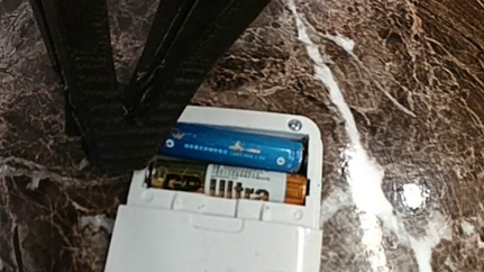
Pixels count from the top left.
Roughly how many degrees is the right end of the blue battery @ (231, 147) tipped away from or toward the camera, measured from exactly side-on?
toward by 5 deg

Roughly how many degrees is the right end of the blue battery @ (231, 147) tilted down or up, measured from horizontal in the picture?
down by 8 deg

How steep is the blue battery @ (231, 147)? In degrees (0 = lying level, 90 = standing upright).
0 deg

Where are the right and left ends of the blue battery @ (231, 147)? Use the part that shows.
(302, 158) and (160, 137)

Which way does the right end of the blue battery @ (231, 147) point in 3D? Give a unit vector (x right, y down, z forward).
x=0.99, y=0.14, z=-0.07

